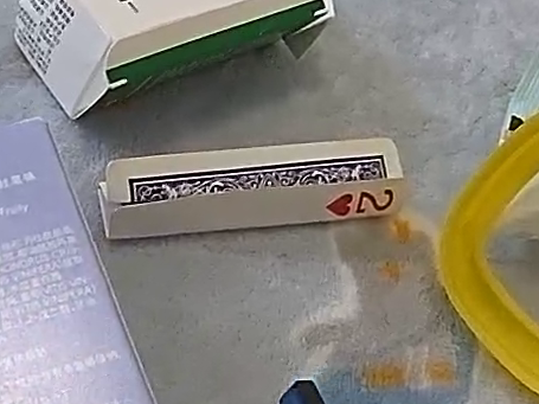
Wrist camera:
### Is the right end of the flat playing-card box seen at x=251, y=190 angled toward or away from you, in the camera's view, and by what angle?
24 deg away

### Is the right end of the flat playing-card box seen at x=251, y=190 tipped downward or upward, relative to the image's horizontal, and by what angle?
4 deg up

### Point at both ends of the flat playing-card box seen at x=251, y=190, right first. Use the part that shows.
x=403, y=181 and x=99, y=200

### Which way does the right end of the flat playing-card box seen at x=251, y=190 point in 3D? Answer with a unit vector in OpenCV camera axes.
(0.91, -0.06, 0.41)

